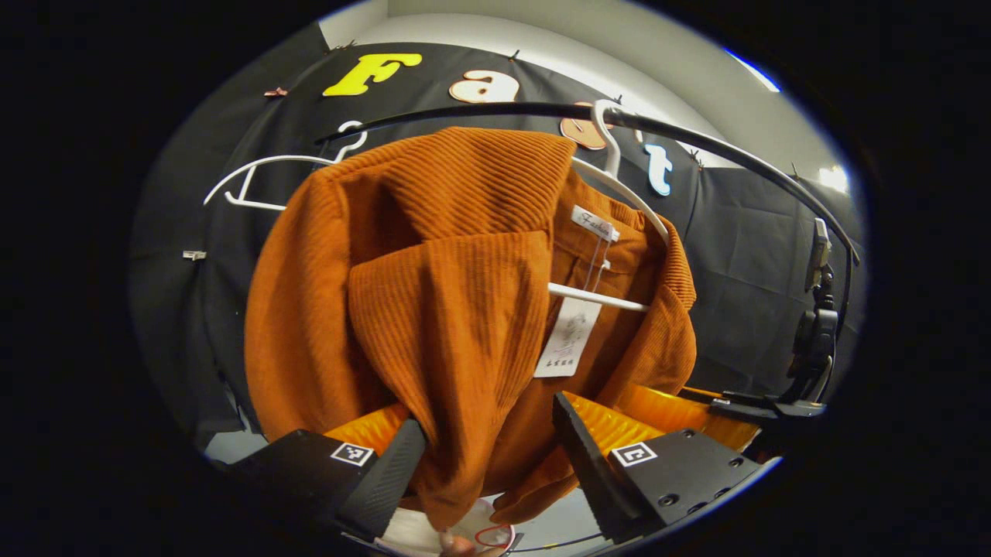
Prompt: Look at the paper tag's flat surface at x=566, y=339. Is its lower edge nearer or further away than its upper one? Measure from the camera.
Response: Further away.

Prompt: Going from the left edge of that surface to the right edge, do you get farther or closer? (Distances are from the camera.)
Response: Farther.

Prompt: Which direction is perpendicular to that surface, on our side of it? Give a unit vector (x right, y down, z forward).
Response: (0.32, 0.21, -0.92)

